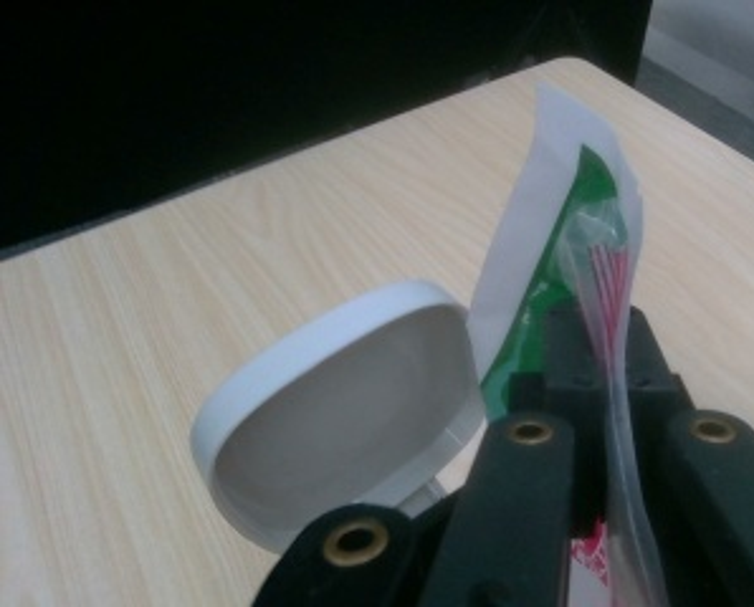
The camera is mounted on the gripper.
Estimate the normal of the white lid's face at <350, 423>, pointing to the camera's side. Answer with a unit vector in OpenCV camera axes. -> (0.53, 0.58, -0.61)
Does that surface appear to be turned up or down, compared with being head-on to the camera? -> down
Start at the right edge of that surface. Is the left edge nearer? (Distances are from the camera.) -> yes
